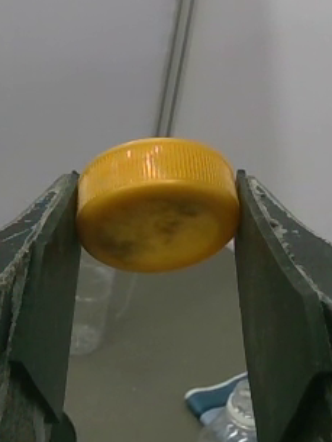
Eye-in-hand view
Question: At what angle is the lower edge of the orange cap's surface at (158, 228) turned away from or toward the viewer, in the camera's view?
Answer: away by 55 degrees

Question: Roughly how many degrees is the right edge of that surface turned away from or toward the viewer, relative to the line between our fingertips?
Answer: away by 7 degrees

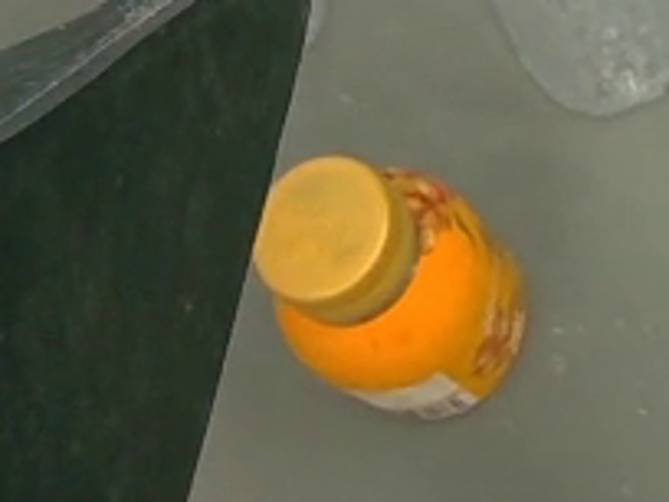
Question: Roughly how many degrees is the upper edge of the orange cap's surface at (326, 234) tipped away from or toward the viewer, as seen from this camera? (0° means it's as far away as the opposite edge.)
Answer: away by 15 degrees

